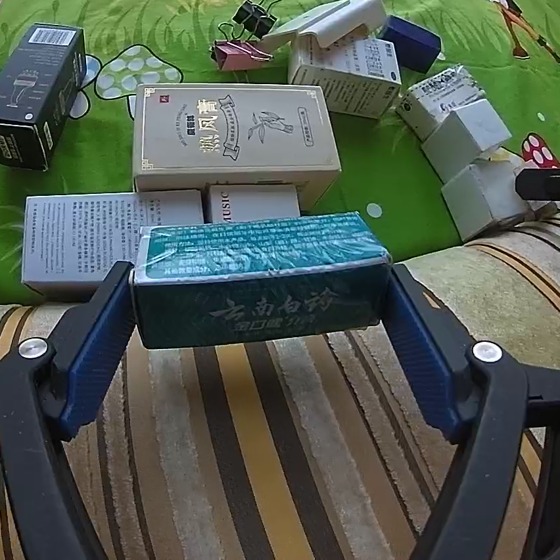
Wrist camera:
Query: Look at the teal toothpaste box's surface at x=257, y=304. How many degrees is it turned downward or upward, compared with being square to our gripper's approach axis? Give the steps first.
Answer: Normal (right, down, forward): [0.17, 0.55, -0.82]
Fingers: [-0.06, -0.53, 0.84]
Result: down by 2°
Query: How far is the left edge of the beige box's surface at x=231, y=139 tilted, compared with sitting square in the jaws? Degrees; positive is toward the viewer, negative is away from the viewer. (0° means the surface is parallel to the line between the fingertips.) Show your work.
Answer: Normal (right, down, forward): [0.23, -0.21, -0.95]
Line between the fingertips: [1.00, -0.01, 0.07]
Result: 10
